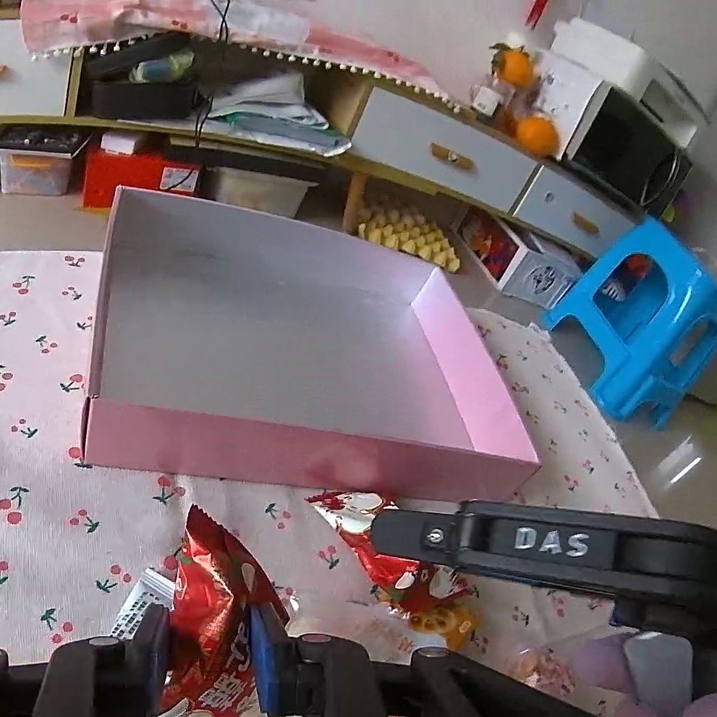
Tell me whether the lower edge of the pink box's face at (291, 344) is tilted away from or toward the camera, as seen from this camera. toward the camera
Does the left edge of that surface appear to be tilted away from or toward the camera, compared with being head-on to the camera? toward the camera
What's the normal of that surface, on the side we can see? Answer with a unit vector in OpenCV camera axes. (0.45, -0.69, -0.57)
